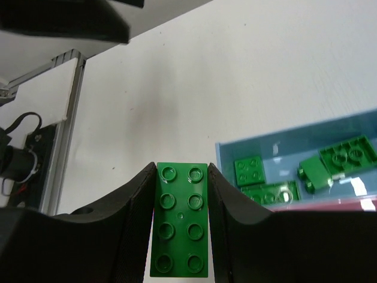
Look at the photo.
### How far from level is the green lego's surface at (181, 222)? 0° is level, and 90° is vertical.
26°

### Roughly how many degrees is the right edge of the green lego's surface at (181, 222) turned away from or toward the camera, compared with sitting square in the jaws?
away by 1°

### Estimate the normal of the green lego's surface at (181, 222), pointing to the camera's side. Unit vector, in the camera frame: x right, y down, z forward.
[0.01, -0.34, -0.94]

